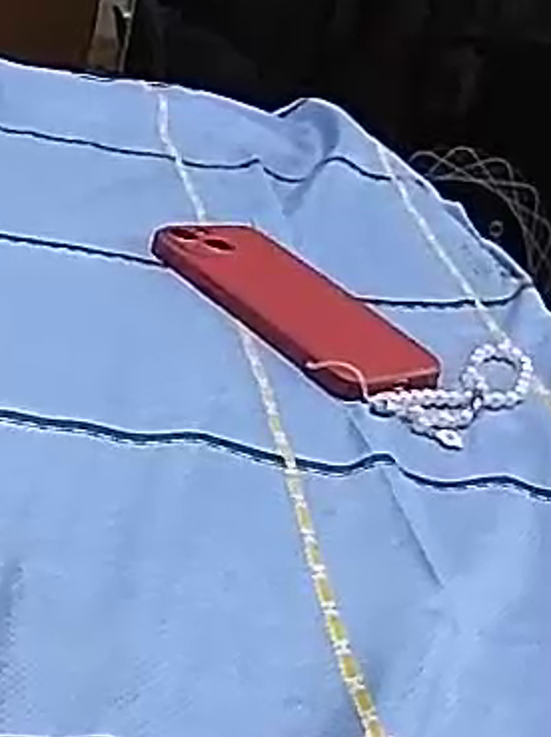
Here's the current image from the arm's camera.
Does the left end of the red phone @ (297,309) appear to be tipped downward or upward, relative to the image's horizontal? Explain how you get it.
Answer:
Ends: left (161,222); right (429,400)
Result: upward
